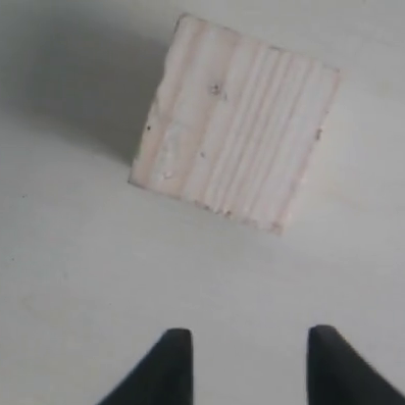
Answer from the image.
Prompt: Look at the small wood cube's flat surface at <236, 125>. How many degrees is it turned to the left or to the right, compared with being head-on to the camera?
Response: 1 degree to the left.

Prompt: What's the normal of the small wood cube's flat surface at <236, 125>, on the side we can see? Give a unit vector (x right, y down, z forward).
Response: x=-0.09, y=0.06, z=-0.99

